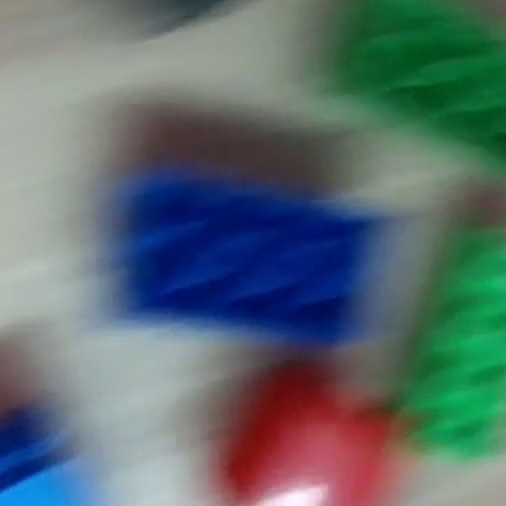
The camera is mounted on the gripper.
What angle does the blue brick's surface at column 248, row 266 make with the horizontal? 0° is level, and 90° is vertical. 3 degrees.
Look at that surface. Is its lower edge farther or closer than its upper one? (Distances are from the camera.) Farther.
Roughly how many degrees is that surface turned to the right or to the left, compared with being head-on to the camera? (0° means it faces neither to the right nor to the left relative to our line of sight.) 18 degrees right.
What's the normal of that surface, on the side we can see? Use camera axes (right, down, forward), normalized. (0.30, 0.25, -0.92)
